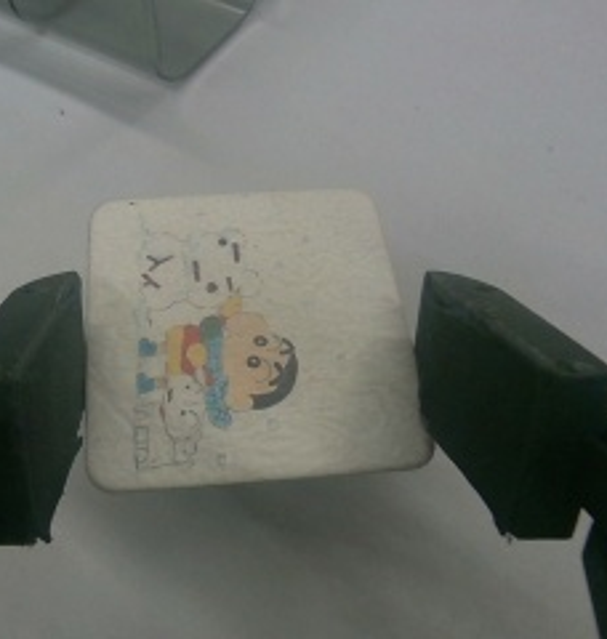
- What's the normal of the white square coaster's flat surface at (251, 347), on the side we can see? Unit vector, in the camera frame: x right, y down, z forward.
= x=0.16, y=-0.37, z=-0.92
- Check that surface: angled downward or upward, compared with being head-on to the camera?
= Up.
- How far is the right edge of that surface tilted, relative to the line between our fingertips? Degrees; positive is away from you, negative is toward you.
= 0
